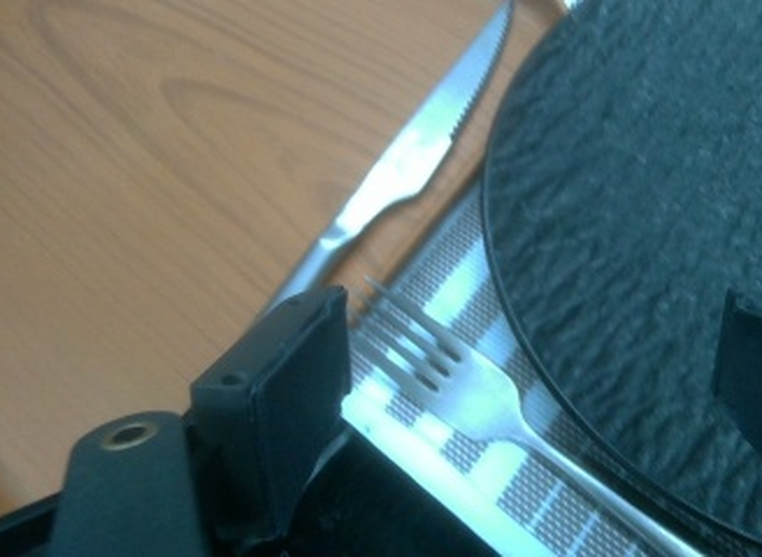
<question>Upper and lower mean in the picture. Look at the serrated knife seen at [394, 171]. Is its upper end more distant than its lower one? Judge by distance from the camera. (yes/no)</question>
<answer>Yes.</answer>
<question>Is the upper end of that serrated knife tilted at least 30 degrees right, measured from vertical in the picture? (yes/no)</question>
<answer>Yes.</answer>
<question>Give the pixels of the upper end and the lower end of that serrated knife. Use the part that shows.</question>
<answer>[524, 16] and [270, 321]</answer>
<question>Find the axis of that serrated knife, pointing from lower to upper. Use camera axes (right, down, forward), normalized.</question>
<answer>x=0.60, y=-0.79, z=0.12</answer>
